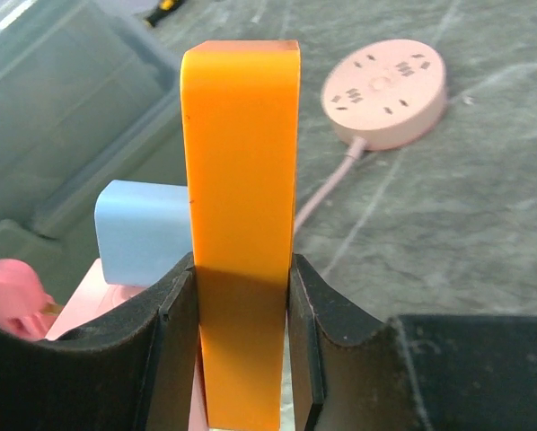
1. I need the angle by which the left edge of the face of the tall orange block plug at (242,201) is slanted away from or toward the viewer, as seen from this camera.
Away by 5 degrees.
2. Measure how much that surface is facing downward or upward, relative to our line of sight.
Down by 27 degrees.
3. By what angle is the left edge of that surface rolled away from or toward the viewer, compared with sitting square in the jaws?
Away by 1 degree.
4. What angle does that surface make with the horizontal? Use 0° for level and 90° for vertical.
62 degrees.
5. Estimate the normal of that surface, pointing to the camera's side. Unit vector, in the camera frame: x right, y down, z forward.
x=-0.02, y=0.49, z=-0.87
